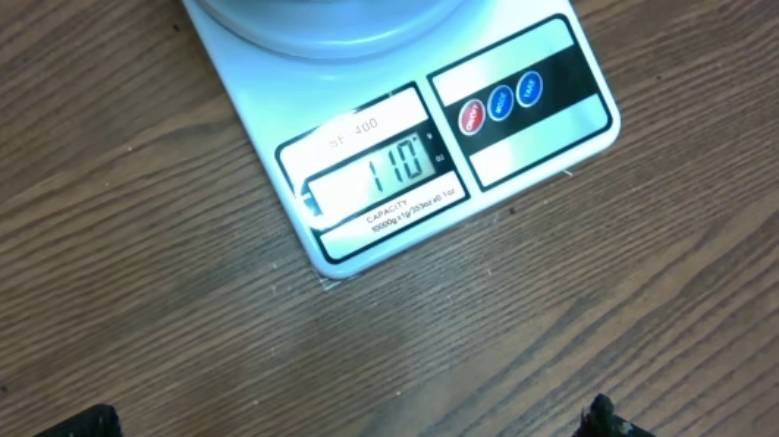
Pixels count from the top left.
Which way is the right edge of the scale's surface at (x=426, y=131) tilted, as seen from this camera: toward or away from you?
Away.
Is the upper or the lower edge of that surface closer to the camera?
Lower.
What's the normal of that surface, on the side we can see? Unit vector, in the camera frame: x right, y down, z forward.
(0.11, -0.10, -0.99)
